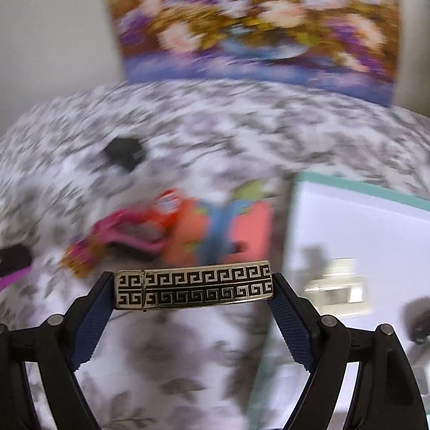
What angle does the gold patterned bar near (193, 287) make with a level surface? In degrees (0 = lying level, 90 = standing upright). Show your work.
Ends: right (271, 275); left (114, 293)
Axis, left to right (right, down, forward): x=0.98, y=-0.11, z=0.16
Up: x=-0.09, y=-0.52, z=-0.85
Result: 10°
